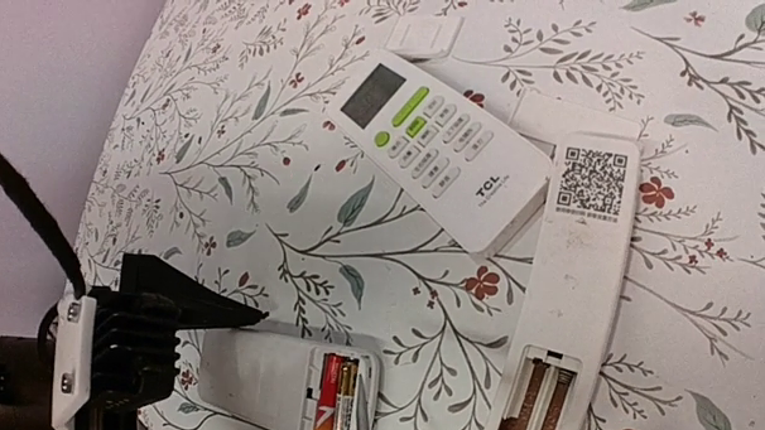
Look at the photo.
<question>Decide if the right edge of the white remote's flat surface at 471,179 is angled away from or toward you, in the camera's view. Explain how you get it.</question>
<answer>Normal (right, down, forward): x=-0.53, y=-0.29, z=-0.79
Result: toward</answer>
